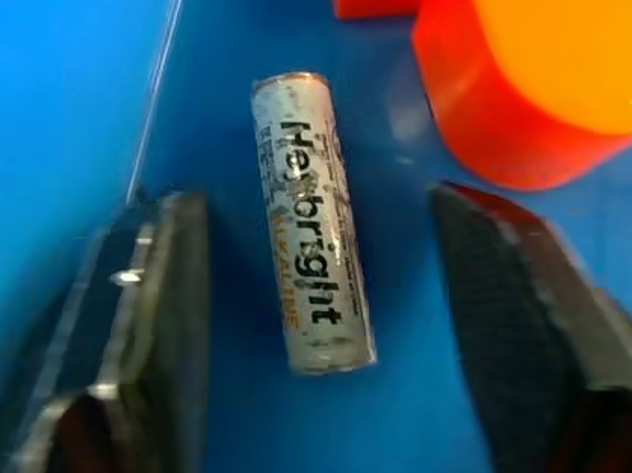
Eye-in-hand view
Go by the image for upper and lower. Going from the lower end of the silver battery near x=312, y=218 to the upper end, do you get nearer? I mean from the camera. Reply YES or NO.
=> NO
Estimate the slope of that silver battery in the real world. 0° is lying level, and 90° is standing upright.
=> 0 deg
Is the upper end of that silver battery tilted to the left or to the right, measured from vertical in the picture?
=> To the left
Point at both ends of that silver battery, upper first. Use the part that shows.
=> x=289, y=73 and x=336, y=372
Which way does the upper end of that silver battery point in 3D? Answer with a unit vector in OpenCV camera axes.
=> [-0.15, -0.98, 0.12]
